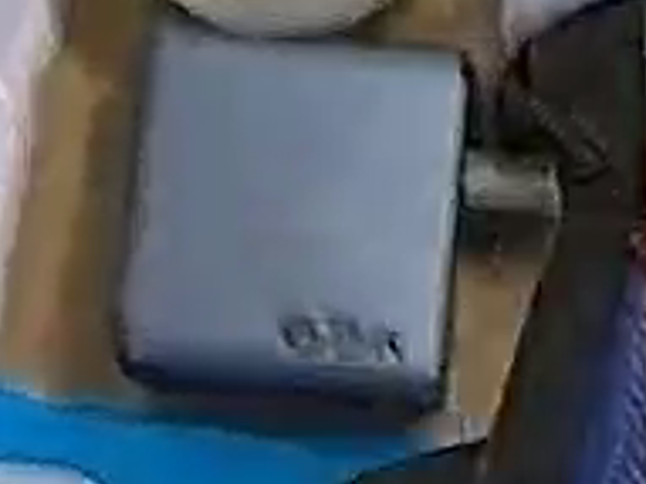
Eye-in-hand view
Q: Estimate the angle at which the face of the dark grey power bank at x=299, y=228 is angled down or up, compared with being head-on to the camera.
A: Up by 10 degrees
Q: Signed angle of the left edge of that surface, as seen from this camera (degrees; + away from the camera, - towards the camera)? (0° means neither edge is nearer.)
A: 5
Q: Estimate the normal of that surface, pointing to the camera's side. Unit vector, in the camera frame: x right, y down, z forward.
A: x=-0.08, y=-0.16, z=-0.98
